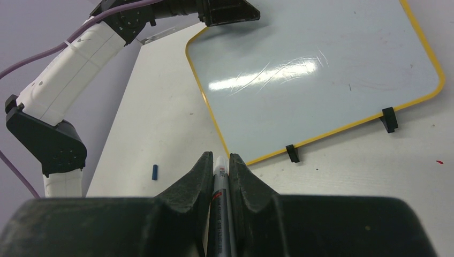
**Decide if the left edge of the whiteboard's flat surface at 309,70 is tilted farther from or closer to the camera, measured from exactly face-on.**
farther from the camera

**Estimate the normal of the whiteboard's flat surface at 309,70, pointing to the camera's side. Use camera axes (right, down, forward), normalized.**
x=-0.53, y=0.13, z=-0.84

